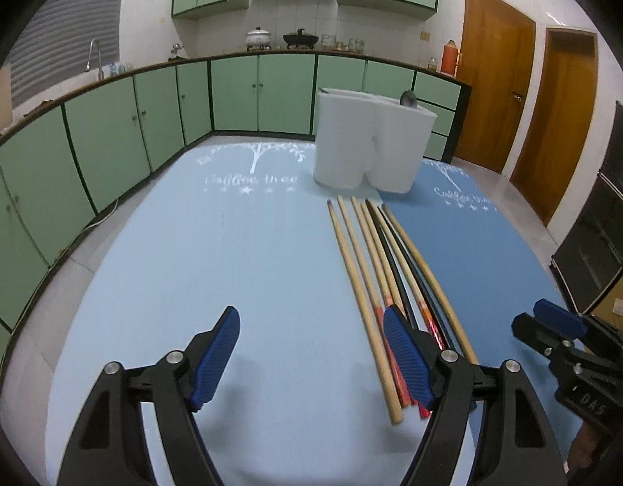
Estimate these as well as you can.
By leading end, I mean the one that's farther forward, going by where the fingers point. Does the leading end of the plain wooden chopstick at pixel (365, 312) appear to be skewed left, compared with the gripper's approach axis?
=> Yes.
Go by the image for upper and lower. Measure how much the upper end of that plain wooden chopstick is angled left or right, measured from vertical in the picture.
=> 18 deg left.
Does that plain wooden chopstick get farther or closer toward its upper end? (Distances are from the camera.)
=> Farther.
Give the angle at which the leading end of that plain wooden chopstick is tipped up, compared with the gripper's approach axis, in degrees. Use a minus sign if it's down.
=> 28
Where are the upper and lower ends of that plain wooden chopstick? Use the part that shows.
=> (326, 200) and (398, 423)
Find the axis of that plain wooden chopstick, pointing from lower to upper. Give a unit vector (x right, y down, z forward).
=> x=-0.15, y=-0.68, z=0.72
